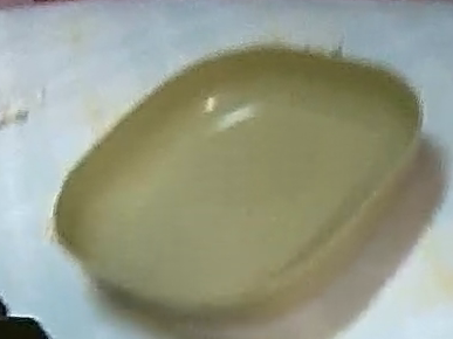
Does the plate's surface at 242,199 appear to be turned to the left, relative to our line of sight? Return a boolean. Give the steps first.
Normal (right, down, forward): [-0.33, -0.69, -0.65]
Result: true
